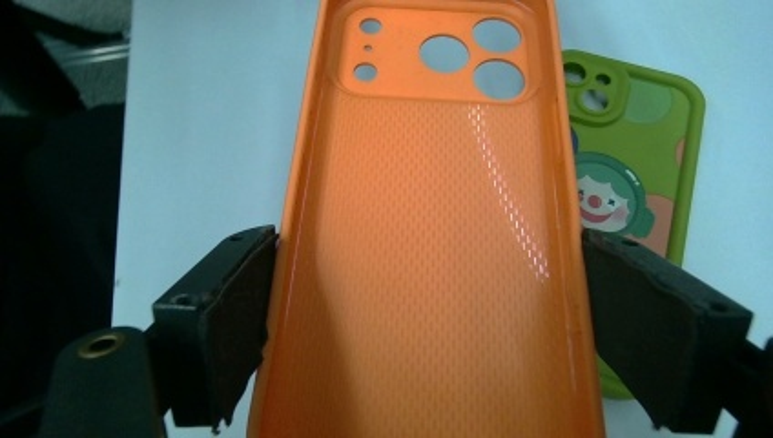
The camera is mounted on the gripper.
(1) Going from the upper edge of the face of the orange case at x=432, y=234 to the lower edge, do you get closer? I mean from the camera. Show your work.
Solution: Normal (right, down, forward): [0.00, -0.36, -0.93]
Result: yes
